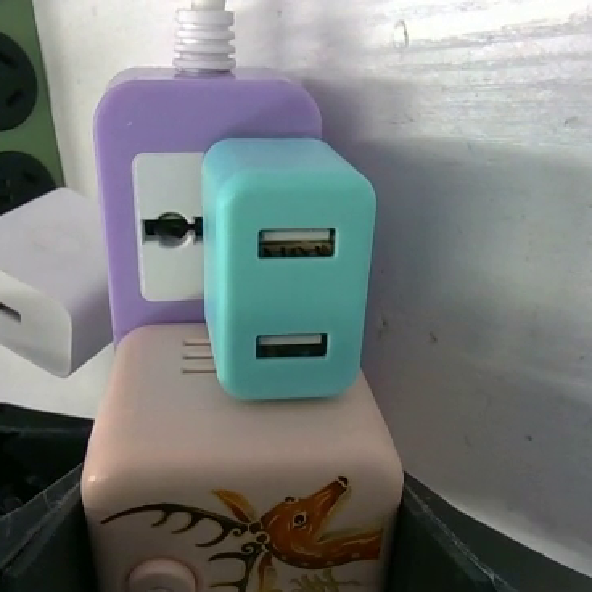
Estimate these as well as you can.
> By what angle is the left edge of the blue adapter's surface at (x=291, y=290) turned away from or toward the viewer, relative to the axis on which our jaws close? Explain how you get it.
Normal (right, down, forward): [0.15, 0.27, -0.95]
Line between the fingertips: [1.00, 0.01, 0.07]
Result: Toward the viewer by 5 degrees
